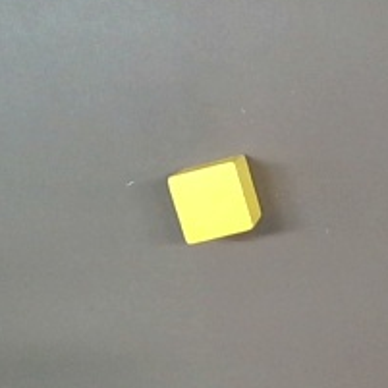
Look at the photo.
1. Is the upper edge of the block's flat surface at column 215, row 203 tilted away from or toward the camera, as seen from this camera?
Toward
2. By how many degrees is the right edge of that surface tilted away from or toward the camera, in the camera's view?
11 degrees toward
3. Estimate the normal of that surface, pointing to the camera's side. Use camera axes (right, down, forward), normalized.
[-0.21, 0.14, -0.97]
